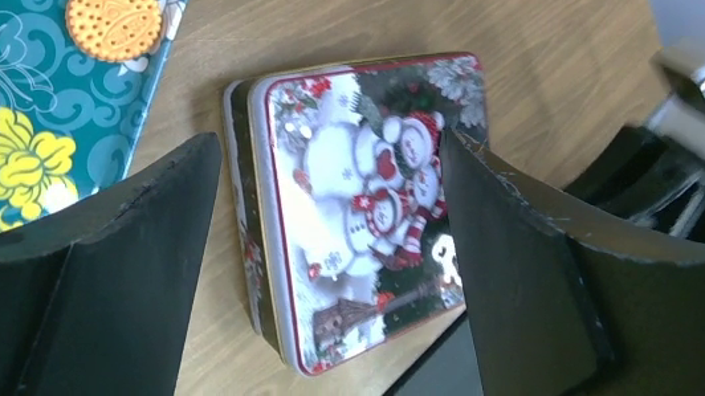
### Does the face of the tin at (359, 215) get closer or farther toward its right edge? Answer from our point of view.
Farther

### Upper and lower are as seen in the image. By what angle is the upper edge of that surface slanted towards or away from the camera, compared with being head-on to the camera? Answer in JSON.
{"direction": "towards", "degrees": 13}

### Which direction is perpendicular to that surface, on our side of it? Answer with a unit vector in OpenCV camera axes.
x=0.54, y=0.16, z=-0.83

